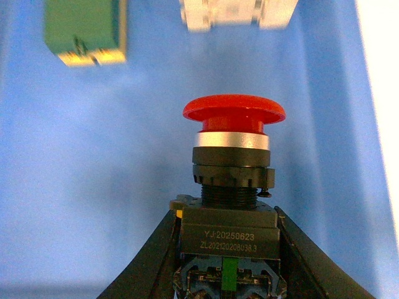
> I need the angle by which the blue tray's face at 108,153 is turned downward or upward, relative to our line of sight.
upward by 12°
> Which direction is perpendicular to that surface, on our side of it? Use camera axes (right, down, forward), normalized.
(-0.04, -0.21, -0.98)
